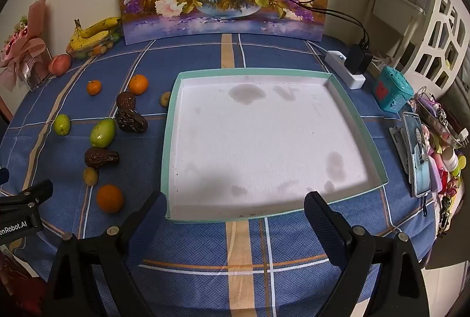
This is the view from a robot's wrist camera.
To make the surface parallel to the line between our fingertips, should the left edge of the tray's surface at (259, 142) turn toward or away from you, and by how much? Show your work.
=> Normal (right, down, forward): (0.04, -0.45, -0.89)
Line between the fingertips: (1.00, 0.00, 0.01)
Result: Turn it away from me by 2 degrees.
